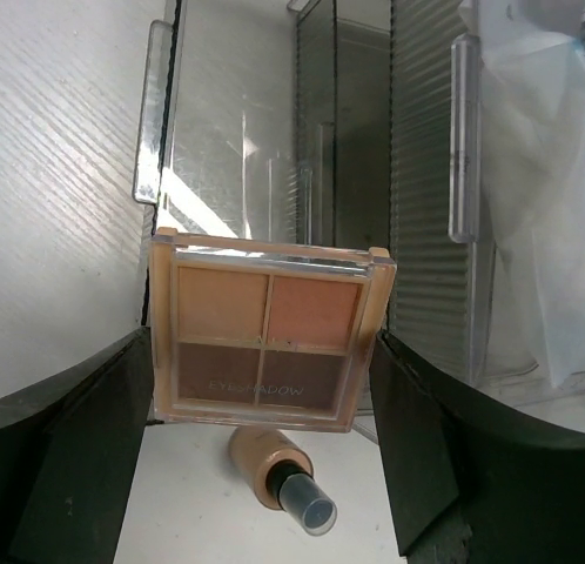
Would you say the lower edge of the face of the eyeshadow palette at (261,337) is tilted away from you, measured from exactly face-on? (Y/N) Y
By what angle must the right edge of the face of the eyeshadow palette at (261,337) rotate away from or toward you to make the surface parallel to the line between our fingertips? Turn it toward me by 1°
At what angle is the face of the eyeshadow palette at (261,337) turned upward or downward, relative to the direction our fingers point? Upward by 21°
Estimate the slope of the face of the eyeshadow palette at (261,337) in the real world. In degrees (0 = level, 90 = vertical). 34°
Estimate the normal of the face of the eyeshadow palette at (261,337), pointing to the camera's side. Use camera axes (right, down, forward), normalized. (0.03, 0.49, -0.87)
